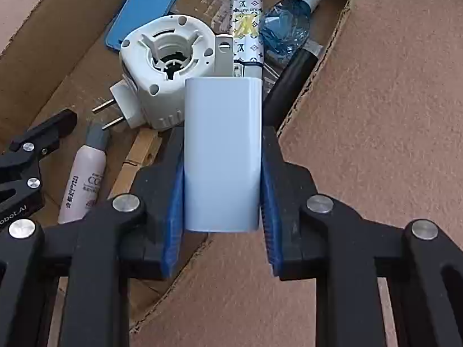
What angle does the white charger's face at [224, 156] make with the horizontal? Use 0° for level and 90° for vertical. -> 12°
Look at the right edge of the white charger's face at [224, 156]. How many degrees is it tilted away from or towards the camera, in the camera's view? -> 1° towards
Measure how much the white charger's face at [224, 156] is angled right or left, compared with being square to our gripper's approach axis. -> 2° left
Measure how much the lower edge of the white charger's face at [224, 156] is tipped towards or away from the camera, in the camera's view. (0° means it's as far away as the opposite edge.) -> 1° away
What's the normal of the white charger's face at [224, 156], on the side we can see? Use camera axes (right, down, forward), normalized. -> (0.00, 0.07, -1.00)
